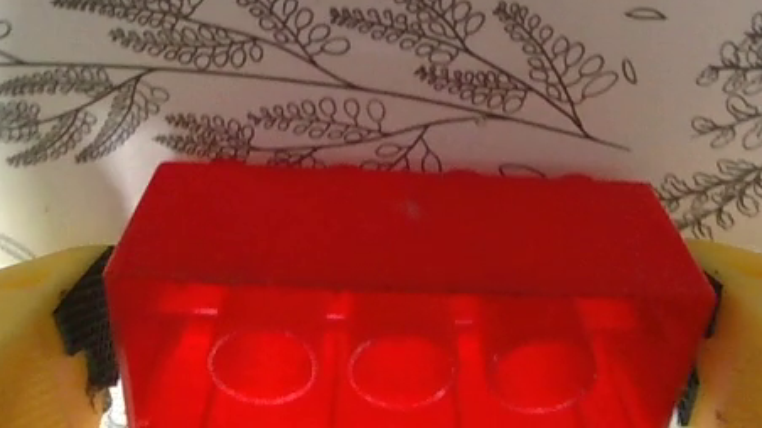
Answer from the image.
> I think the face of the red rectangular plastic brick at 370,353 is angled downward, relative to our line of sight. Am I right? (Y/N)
Y
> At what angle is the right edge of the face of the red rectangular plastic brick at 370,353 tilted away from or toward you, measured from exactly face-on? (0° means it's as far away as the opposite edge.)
0 degrees
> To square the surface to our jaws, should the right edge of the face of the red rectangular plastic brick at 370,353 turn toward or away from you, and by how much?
0 degrees
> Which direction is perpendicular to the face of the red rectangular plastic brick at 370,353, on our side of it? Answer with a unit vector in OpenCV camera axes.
(0.01, 0.57, -0.82)
